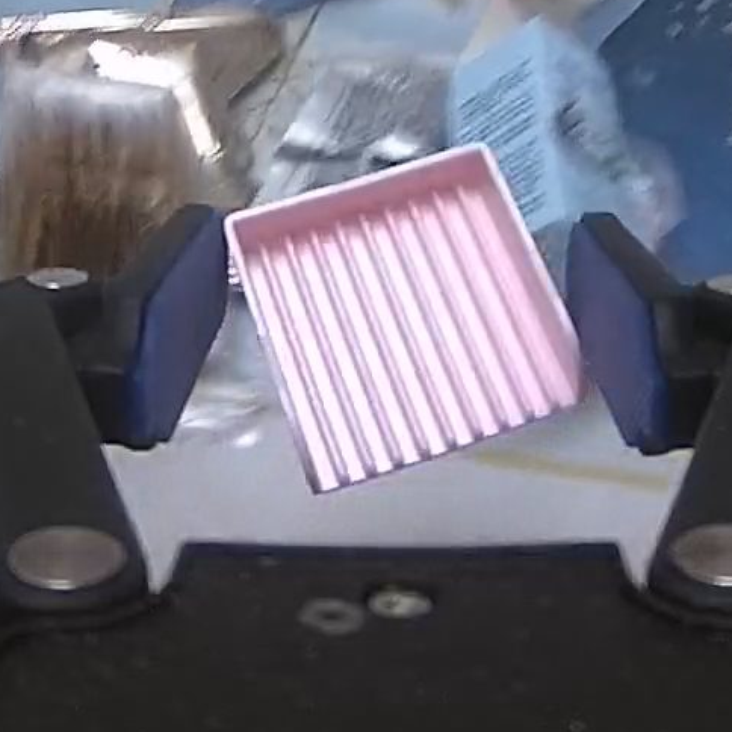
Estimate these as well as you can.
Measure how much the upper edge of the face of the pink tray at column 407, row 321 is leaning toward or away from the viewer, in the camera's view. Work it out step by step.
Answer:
Normal (right, down, forward): [-0.04, -0.26, -0.97]
Result: 17° away.
